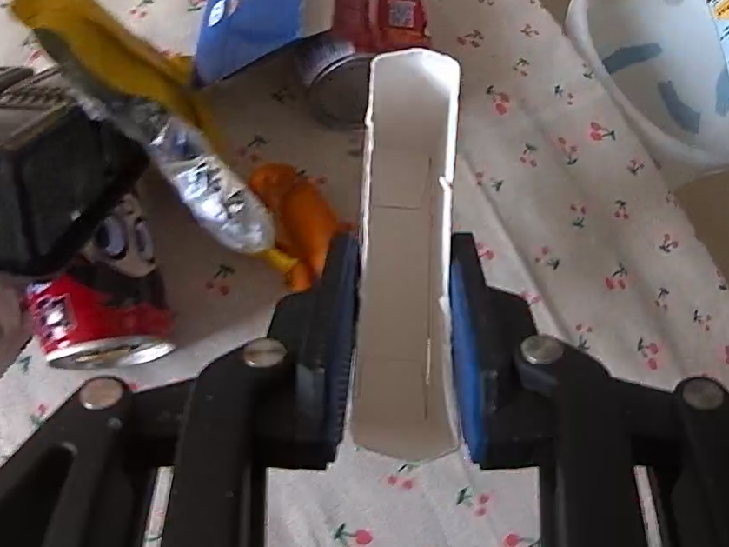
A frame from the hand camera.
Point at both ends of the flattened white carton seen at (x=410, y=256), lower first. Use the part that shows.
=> (x=399, y=461) and (x=418, y=48)
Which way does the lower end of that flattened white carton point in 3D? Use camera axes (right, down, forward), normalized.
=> (-0.07, 0.98, -0.21)
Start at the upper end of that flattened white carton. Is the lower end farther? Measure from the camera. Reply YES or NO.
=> NO
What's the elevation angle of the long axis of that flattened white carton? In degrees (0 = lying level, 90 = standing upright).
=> 4°
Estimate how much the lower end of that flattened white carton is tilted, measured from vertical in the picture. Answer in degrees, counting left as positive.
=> 3
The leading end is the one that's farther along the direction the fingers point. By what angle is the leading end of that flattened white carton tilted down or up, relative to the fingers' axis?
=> 46° up
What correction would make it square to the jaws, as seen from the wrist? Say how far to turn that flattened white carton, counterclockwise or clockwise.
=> turn it 4° counterclockwise
